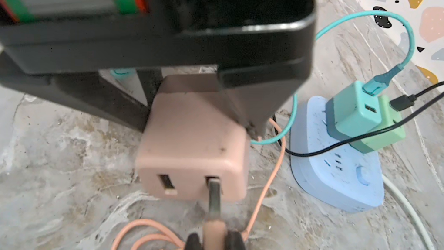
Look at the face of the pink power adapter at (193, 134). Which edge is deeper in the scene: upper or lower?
Upper.
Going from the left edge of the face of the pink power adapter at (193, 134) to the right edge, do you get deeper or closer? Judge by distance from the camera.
Closer.
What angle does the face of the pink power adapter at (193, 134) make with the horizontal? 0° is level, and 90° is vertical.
36°.
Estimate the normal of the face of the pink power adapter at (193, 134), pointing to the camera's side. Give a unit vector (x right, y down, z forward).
x=-0.14, y=-0.56, z=-0.81
